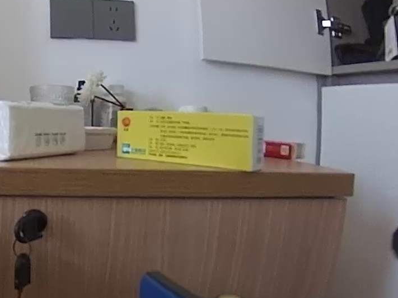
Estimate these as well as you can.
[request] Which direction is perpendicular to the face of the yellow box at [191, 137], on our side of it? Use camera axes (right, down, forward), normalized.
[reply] [-0.43, 0.03, -0.90]
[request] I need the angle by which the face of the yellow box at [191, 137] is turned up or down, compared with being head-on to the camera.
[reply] 1 deg down
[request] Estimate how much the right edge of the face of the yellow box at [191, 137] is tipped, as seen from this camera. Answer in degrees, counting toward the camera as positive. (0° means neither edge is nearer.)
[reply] 27
